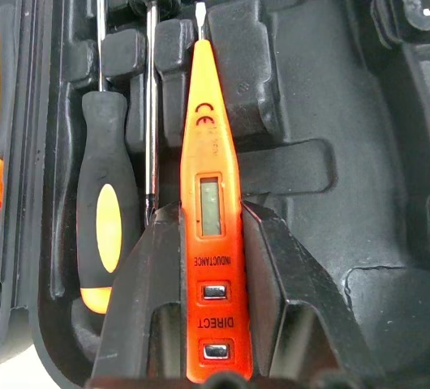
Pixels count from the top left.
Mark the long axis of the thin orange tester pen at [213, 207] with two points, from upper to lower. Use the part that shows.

[203, 39] and [222, 382]

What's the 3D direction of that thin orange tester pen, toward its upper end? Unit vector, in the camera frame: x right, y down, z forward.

[-0.06, -0.96, 0.29]

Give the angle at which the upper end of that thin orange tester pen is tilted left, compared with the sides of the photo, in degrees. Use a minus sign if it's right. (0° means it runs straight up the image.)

3

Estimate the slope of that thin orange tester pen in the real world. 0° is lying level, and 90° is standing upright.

5 degrees

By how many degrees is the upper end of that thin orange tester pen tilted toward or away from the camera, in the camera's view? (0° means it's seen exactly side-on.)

Away from the camera by 19 degrees

